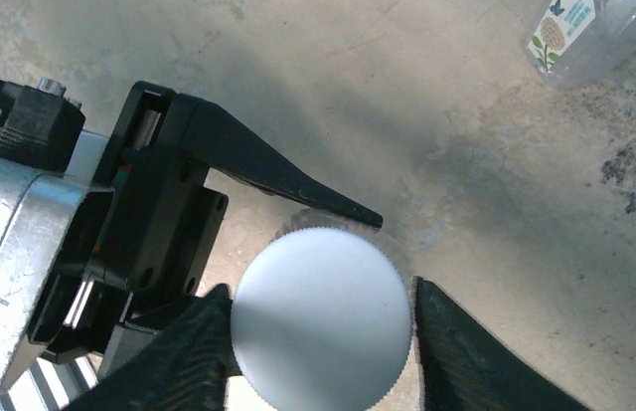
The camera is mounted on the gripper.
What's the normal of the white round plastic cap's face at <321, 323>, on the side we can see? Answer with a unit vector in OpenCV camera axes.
[-0.05, -0.06, -1.00]

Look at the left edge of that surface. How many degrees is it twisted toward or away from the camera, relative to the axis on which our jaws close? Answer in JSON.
{"direction": "away", "degrees": 2}

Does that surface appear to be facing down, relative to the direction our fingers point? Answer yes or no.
no

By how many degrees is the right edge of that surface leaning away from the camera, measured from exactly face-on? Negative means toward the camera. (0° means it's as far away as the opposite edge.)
-2

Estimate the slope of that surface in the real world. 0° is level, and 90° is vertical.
9°

